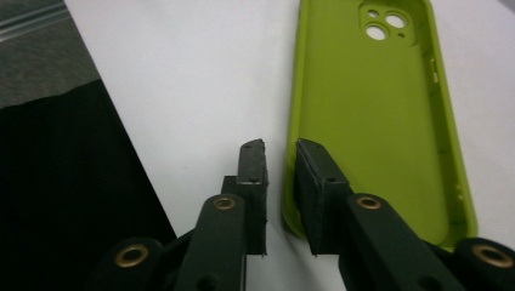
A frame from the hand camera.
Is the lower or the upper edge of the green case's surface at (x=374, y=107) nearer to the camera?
Lower
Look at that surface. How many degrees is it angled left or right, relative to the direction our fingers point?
4° right
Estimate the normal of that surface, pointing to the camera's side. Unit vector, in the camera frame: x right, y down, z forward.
(0.06, -0.39, -0.92)
